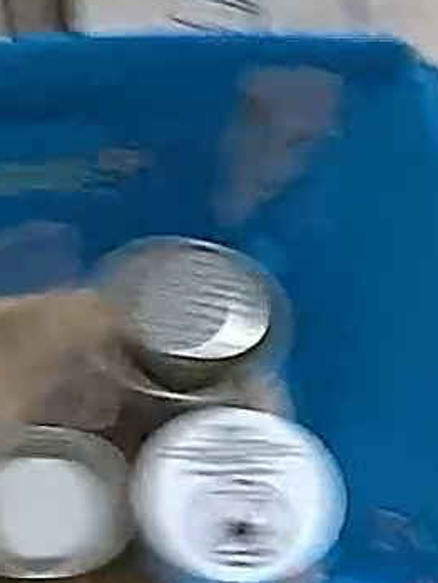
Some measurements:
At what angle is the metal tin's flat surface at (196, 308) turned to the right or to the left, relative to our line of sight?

To the right by 6°

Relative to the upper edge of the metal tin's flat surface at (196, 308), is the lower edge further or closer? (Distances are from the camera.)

Closer

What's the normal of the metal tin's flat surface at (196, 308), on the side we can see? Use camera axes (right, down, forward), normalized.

[0.10, -0.53, -0.84]

